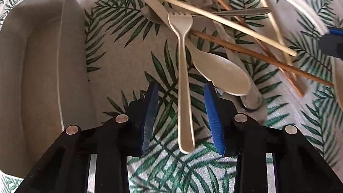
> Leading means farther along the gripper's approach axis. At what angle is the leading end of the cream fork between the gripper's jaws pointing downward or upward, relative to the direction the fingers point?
54 degrees upward
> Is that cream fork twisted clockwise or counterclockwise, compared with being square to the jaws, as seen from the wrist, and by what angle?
3 degrees counterclockwise
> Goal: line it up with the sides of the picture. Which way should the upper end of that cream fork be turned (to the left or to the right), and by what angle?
turn it 2 degrees to the right
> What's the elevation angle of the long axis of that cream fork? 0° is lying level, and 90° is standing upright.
10 degrees
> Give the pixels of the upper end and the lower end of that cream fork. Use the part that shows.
(180, 11) and (187, 153)
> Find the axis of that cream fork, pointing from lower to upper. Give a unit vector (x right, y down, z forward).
[-0.03, -1.00, 0.05]
